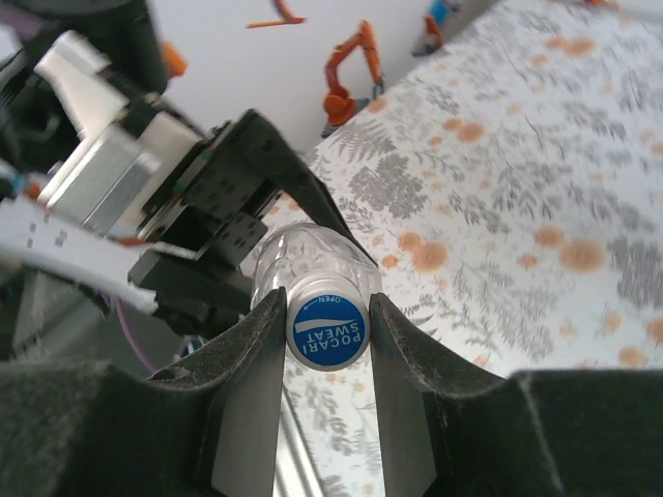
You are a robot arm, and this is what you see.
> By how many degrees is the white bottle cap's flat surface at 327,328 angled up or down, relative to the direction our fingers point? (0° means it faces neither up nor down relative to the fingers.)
39 deg up
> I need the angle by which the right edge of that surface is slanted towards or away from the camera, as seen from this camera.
0 deg
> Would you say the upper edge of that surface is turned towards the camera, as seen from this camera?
yes
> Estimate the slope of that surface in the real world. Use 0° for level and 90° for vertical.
53 deg
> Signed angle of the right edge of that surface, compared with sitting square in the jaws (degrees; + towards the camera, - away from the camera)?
-1
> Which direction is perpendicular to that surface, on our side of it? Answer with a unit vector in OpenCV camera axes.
x=0.01, y=0.19, z=-0.98
